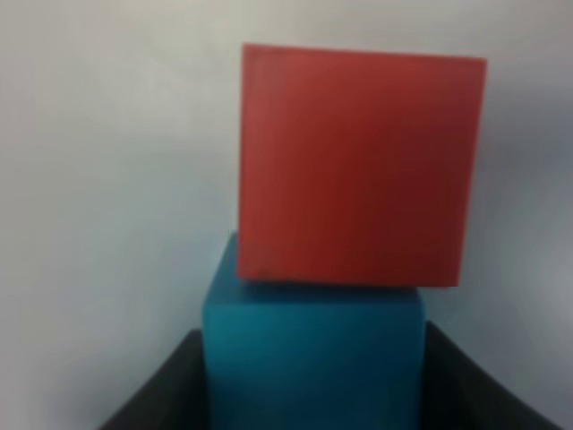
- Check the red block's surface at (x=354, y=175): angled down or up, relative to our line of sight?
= Down
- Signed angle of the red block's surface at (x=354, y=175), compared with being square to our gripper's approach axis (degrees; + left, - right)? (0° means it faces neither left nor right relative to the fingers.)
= -2
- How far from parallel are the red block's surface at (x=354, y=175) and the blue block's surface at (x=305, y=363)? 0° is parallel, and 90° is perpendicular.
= 1°
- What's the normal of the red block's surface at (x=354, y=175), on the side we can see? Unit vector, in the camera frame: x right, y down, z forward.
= x=0.03, y=0.22, z=-0.97
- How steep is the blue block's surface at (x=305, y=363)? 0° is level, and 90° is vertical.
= 4°
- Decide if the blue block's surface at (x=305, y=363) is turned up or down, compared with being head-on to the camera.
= Down
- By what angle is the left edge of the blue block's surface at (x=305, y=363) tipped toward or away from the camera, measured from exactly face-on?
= 3° toward the camera
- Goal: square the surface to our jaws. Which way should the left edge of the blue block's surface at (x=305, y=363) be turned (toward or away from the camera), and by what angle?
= 0°
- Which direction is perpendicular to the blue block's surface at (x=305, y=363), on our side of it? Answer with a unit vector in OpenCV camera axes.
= x=0.01, y=0.22, z=-0.98
